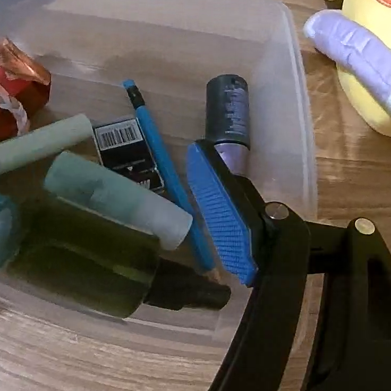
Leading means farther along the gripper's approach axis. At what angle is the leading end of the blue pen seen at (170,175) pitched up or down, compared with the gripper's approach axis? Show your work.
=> Ends: upper (126,79); lower (210,269)
Axis, lower to upper (right, down, forward): x=-0.42, y=-0.88, z=0.21
Fingers: x=-0.29, y=-0.61, z=0.74
Result: 32 deg up.
